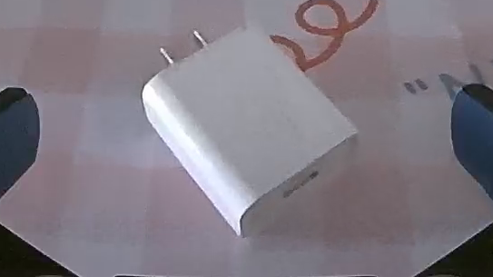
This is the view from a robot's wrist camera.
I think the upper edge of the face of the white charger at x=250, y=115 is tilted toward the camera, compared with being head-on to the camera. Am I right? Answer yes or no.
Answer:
no
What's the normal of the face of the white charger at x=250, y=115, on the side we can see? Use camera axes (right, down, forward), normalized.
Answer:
x=0.01, y=-0.44, z=-0.90
